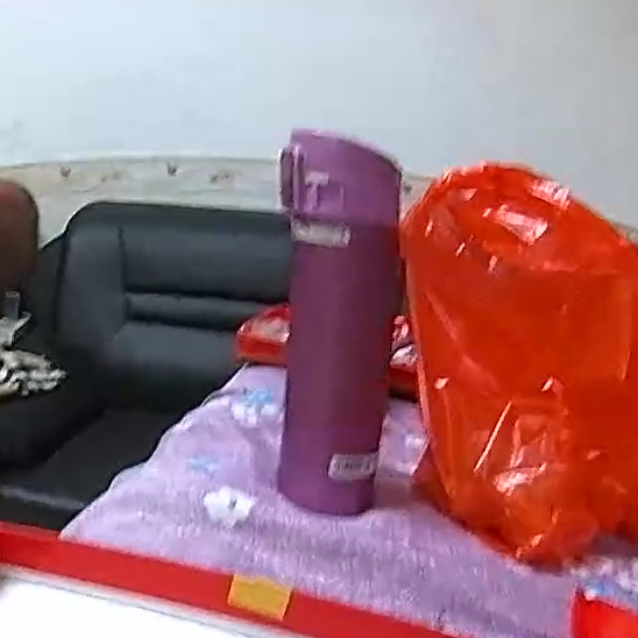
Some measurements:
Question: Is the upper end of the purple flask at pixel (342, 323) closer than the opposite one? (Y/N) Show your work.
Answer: Ends: upper (341, 133); lower (326, 514)
Axis, lower to upper (right, down, forward): (0.07, -0.98, -0.18)
Result: Y

